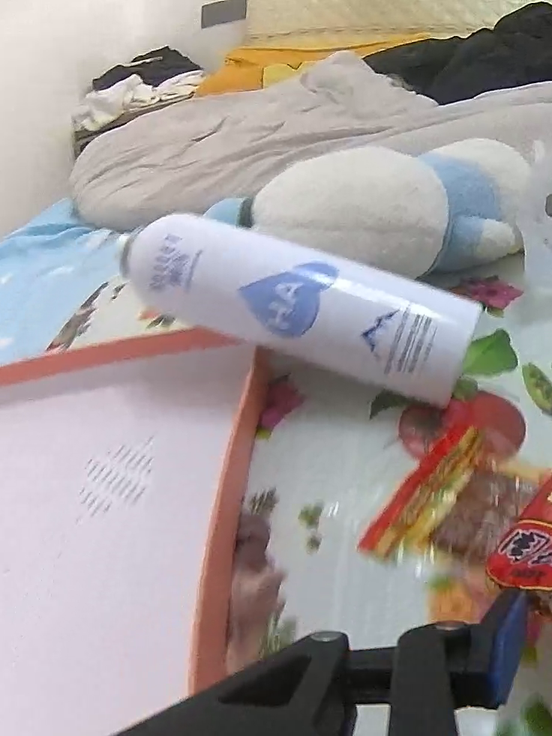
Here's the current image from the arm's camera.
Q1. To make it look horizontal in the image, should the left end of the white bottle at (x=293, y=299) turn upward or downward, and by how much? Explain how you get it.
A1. Ends: left (x=126, y=242); right (x=464, y=362)
Result: turn it downward by 20°

